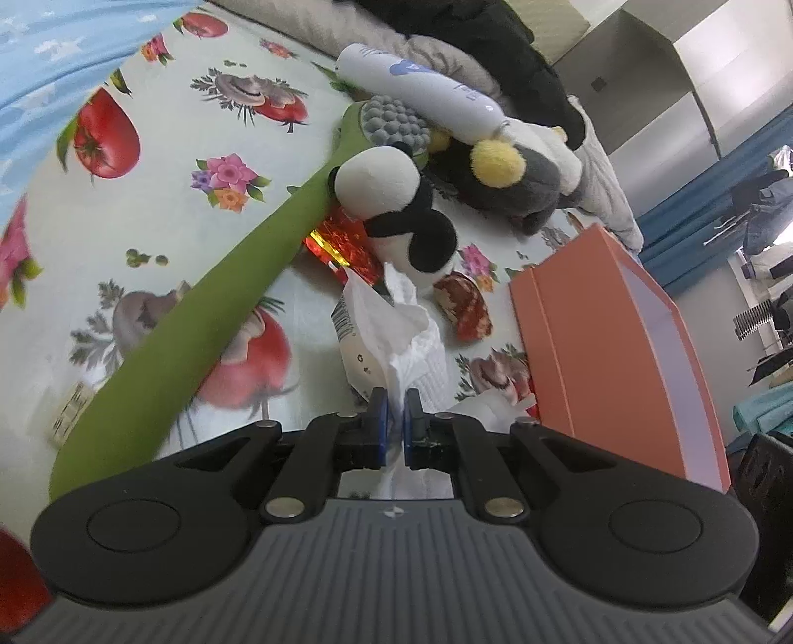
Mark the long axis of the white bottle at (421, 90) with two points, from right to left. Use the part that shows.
(499, 133) and (339, 55)

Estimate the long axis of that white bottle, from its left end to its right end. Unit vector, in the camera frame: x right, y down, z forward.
[0.78, 0.61, -0.15]

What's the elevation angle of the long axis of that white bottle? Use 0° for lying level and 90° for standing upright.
18°

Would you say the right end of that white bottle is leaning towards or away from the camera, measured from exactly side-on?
Towards

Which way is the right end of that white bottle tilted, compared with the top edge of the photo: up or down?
Down

